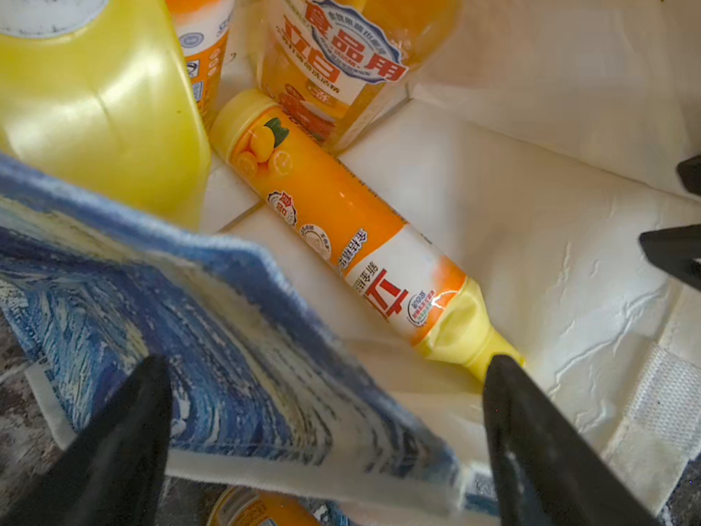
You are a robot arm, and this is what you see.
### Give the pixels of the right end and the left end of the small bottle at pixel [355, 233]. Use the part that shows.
[510, 379] and [222, 108]

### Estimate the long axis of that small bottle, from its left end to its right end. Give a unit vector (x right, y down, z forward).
x=0.75, y=0.65, z=-0.06

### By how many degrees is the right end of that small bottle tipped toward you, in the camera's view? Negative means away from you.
6

